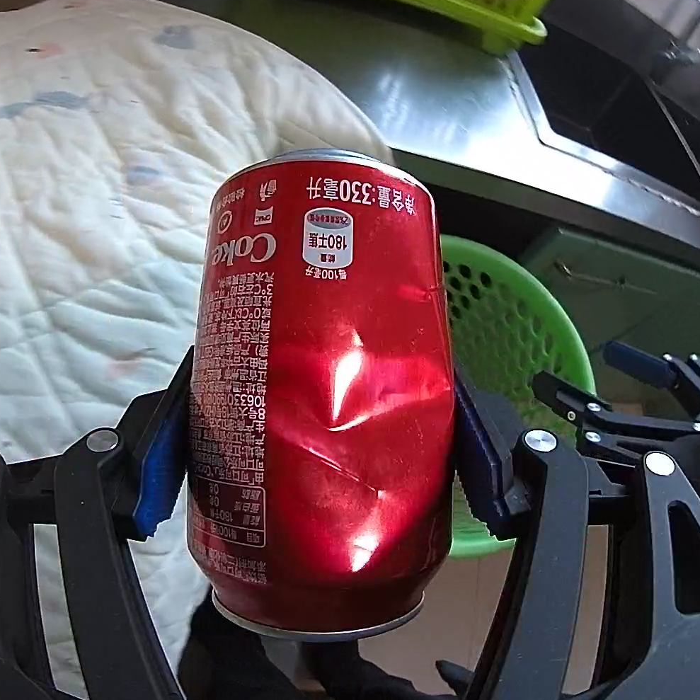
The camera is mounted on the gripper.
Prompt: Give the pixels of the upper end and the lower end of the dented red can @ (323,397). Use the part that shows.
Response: (318,150) and (329,639)

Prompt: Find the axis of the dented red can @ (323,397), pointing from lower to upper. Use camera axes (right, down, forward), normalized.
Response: (-0.04, -0.99, 0.16)

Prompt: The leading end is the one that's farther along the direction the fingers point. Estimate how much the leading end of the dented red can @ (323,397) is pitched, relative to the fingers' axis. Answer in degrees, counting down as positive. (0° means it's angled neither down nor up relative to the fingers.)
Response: -51

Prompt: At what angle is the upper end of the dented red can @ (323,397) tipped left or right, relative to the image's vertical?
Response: left by 1°

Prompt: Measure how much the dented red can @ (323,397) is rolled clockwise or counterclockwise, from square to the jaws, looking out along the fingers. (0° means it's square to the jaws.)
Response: counterclockwise by 2°

